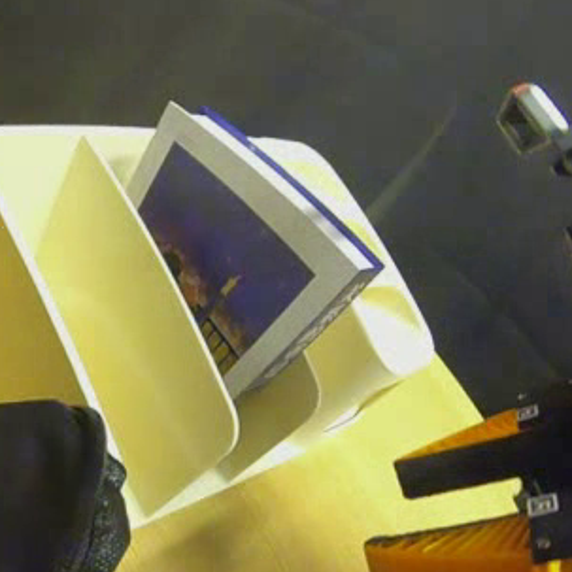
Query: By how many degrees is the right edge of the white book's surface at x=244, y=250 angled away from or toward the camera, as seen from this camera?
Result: 37 degrees toward
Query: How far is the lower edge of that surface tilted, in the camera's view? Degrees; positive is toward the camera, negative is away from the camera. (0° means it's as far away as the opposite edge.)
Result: -4
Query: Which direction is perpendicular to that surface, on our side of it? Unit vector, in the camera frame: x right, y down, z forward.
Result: x=-0.55, y=0.10, z=-0.83
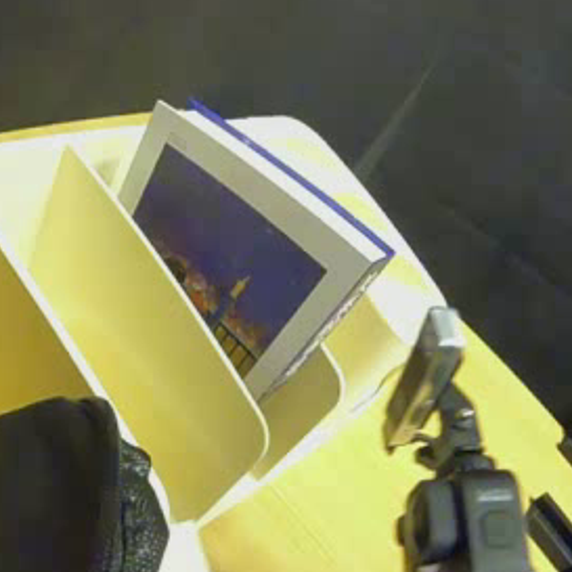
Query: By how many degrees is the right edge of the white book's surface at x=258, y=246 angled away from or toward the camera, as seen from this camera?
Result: 33 degrees toward
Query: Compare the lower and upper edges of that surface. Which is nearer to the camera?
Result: upper
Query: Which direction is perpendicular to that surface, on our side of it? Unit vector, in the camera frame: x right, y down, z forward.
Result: x=-0.51, y=0.20, z=-0.84
